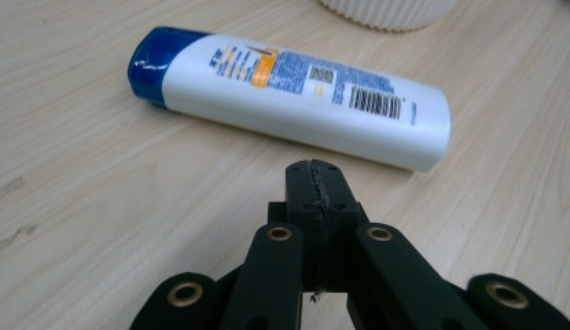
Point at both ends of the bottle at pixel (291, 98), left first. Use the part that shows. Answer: (129, 56) and (448, 140)
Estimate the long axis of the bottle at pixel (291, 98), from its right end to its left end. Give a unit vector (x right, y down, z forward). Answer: x=-0.97, y=-0.25, z=0.00
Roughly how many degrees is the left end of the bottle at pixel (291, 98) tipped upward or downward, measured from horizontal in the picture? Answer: 15° upward
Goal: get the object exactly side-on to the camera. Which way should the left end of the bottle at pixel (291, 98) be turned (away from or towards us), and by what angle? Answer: turn it 2° towards us
